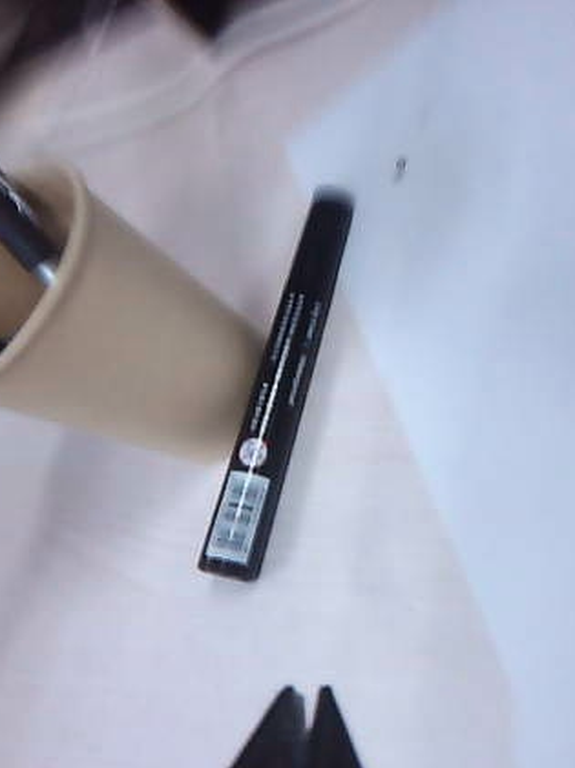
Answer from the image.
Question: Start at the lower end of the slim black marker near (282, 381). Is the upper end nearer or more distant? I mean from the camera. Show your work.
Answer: Ends: upper (337, 192); lower (225, 575)
Axis, lower to upper (right, down, forward): x=0.26, y=-0.90, z=0.34
Result: more distant

